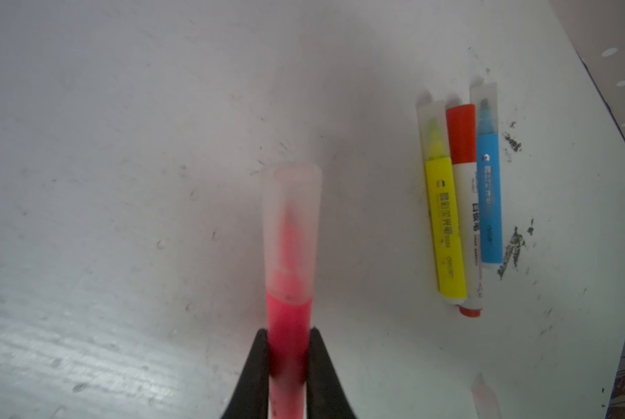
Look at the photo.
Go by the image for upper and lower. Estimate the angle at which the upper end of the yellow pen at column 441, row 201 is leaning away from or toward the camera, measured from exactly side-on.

toward by 9 deg

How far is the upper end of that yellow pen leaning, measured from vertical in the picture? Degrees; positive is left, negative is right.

7

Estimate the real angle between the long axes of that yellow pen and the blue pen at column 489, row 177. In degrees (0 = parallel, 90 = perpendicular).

7 deg

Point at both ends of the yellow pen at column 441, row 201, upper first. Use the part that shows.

column 430, row 102 and column 453, row 304

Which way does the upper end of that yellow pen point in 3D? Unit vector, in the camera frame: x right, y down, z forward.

x=-0.16, y=-0.98, z=-0.10

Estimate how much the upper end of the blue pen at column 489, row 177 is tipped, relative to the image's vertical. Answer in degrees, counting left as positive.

1

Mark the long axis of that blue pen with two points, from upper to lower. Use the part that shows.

column 487, row 83 and column 490, row 267

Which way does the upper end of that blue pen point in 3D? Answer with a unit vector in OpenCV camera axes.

x=-0.05, y=-1.00, z=-0.06

